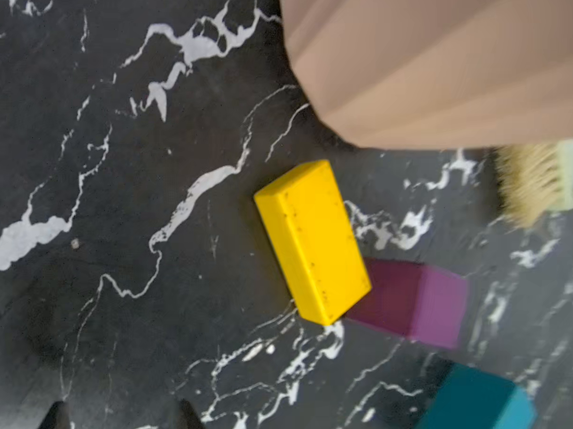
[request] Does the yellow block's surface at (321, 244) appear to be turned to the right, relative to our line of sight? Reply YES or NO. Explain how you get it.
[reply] Normal (right, down, forward): (0.69, -0.01, -0.72)
Result: YES
